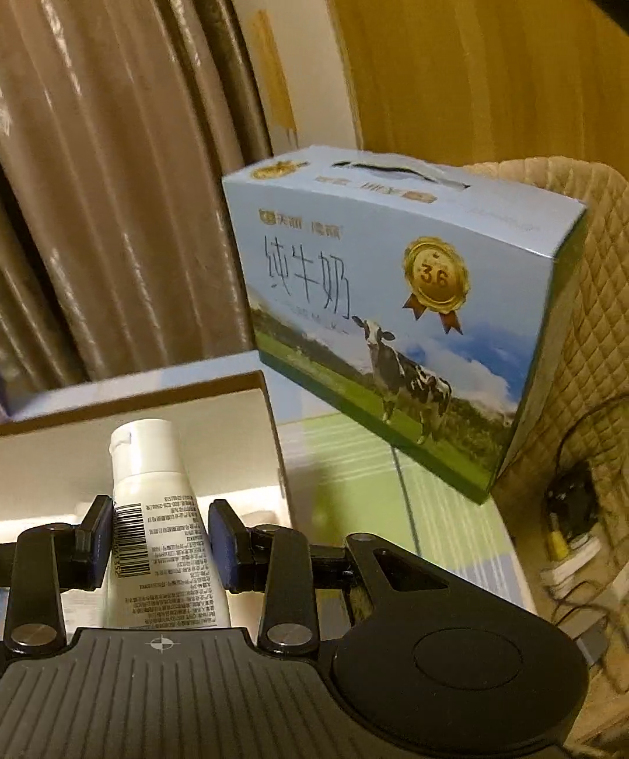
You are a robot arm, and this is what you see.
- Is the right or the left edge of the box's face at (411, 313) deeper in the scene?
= Left
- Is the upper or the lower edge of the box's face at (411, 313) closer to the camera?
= Upper
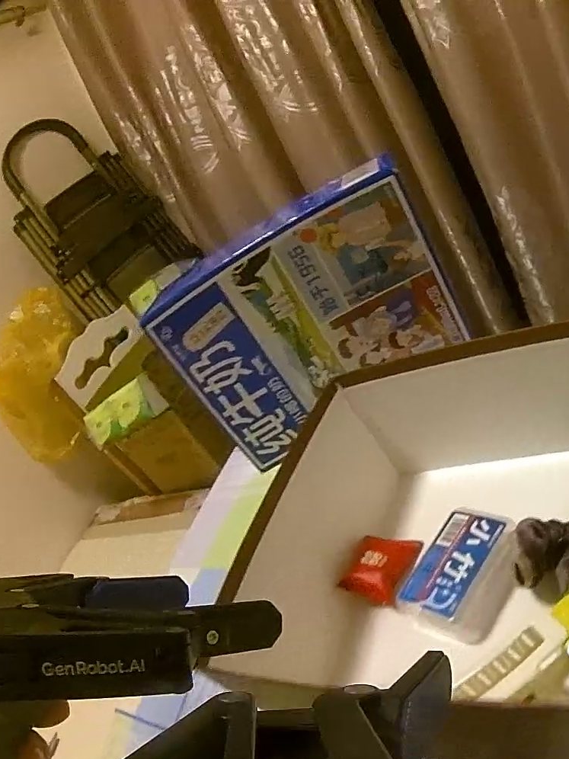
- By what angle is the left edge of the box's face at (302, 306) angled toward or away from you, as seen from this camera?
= 4° away
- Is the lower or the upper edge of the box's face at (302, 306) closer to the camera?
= Upper
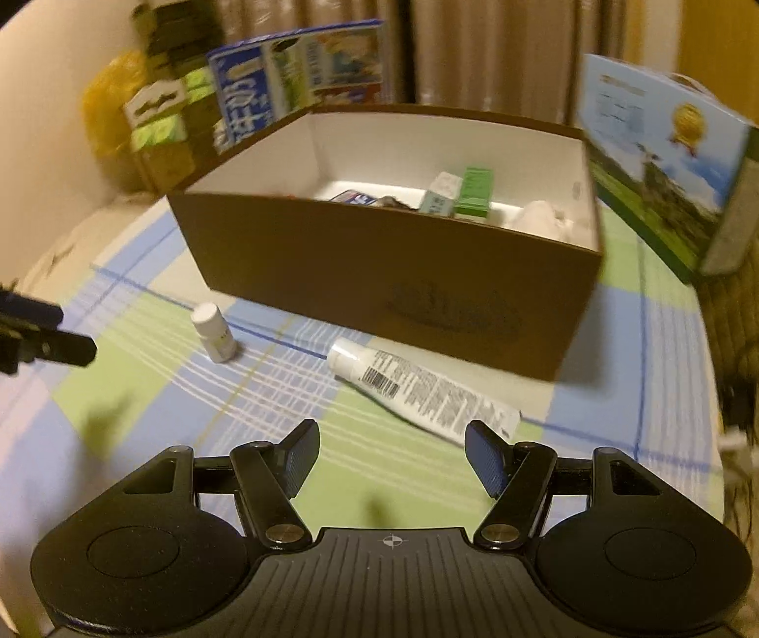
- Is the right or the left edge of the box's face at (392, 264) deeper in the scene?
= Left
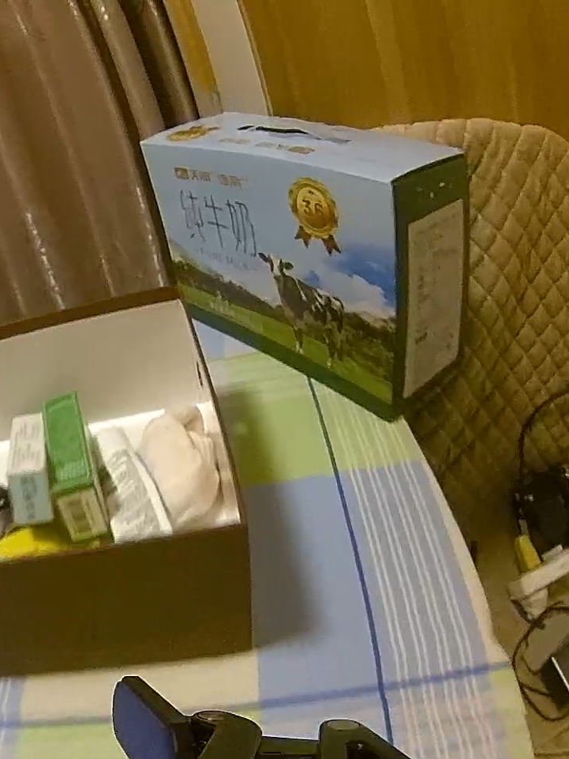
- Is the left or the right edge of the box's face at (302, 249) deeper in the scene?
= Left
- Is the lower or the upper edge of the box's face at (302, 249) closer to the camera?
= Upper
